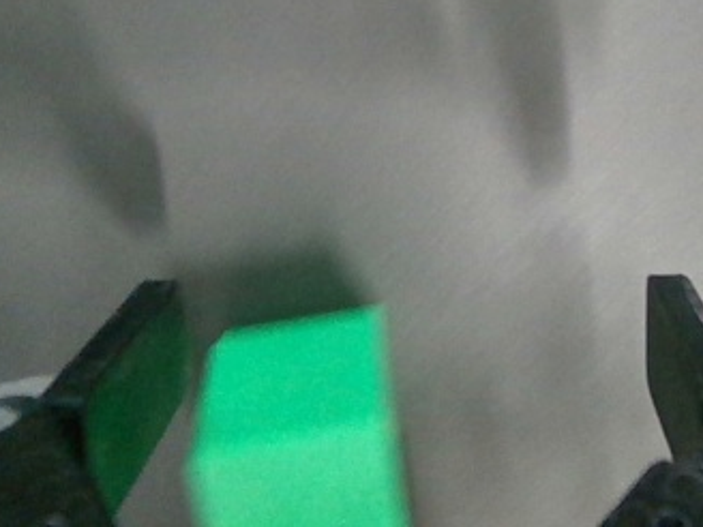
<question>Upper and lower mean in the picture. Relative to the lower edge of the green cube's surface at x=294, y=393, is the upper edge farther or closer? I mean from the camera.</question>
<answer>Farther</answer>
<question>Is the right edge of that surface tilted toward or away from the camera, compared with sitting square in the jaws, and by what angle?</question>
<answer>3° toward</answer>
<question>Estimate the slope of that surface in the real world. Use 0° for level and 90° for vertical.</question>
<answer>88°</answer>
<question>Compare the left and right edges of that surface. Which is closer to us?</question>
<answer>Right</answer>
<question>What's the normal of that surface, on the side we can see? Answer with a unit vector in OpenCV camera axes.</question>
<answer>[-0.11, -0.88, -0.47]</answer>
